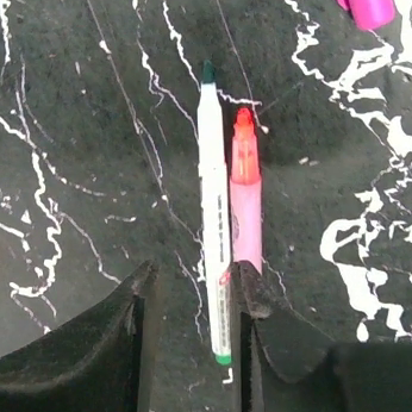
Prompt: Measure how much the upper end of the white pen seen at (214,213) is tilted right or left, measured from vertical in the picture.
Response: 3 degrees left

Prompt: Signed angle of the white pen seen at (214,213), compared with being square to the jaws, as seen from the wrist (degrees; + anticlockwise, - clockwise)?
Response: 2

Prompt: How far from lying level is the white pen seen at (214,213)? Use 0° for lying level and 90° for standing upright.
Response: 2 degrees

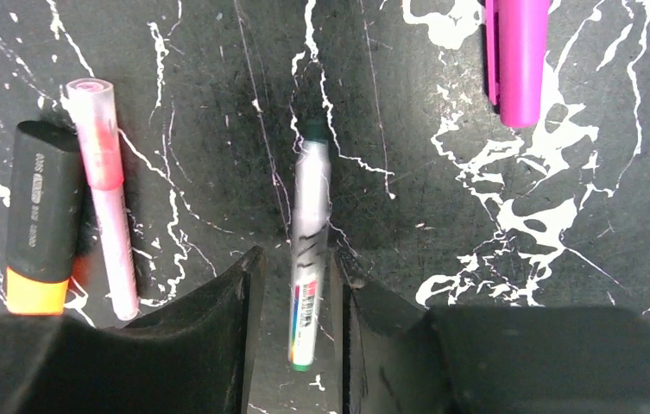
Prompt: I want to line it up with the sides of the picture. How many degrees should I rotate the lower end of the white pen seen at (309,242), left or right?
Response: turn it 4 degrees right

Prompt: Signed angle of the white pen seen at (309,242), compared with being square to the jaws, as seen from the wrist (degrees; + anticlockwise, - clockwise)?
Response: -4

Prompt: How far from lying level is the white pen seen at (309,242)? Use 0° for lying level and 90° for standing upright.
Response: 5 degrees

